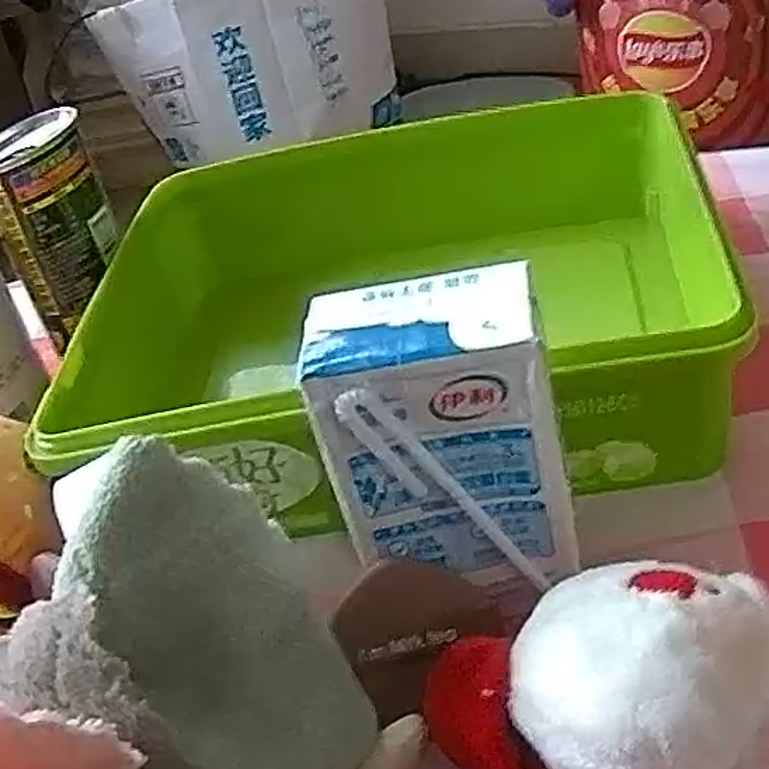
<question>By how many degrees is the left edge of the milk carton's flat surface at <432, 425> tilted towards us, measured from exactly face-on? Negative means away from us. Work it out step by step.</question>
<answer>Normal (right, down, forward): (0.00, 0.59, -0.81)
Result: 3</answer>
